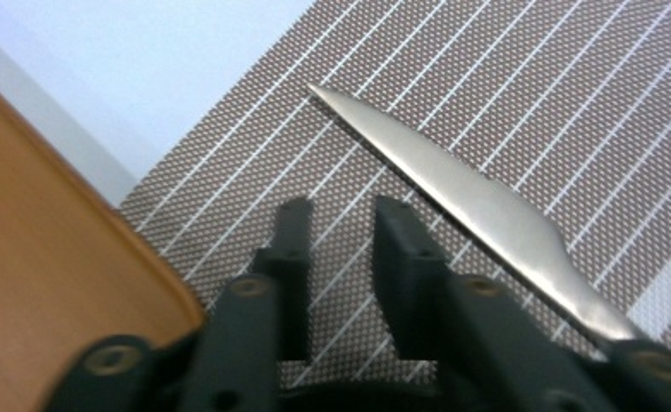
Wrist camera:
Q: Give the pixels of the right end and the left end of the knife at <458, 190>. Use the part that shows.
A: <645, 339> and <315, 77>
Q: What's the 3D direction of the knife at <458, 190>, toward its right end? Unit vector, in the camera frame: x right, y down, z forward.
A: x=0.75, y=0.65, z=-0.11
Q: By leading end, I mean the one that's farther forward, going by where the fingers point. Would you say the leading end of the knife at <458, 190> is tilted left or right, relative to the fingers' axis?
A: Left
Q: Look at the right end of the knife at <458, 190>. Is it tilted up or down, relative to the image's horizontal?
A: Down
